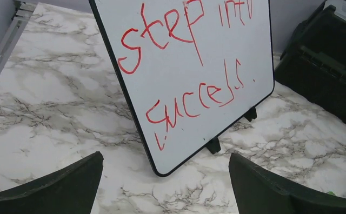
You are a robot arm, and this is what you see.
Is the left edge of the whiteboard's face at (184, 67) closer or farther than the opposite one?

closer

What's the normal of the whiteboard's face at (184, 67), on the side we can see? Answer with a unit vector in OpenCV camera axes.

x=0.64, y=0.09, z=-0.76

